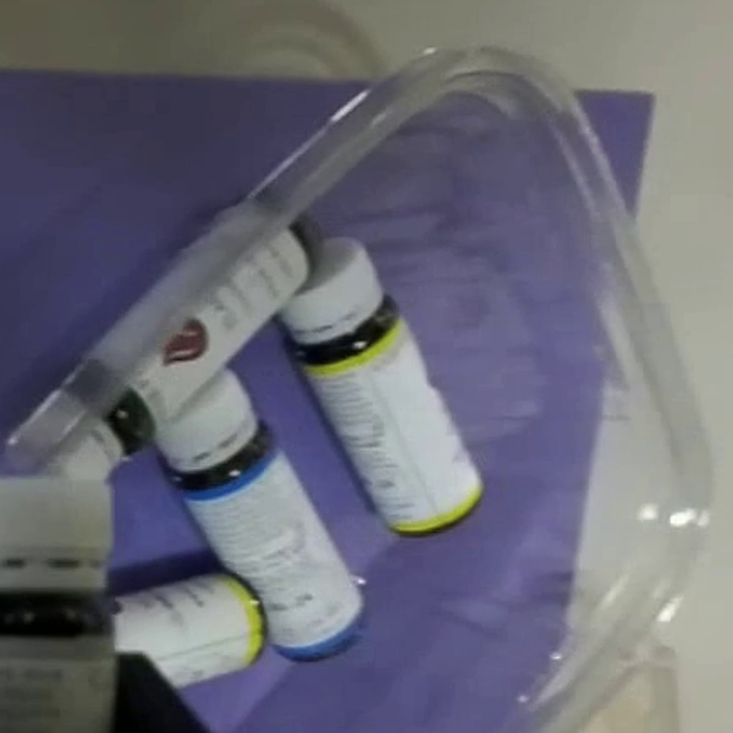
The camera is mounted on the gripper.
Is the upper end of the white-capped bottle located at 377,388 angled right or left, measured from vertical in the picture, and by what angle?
Left by 26 degrees
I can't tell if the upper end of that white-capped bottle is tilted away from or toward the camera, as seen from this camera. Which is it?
Toward the camera
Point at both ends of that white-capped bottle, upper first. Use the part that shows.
310,250 and 444,528
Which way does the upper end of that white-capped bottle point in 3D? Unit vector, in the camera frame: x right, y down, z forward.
x=-0.37, y=-0.78, z=-0.51
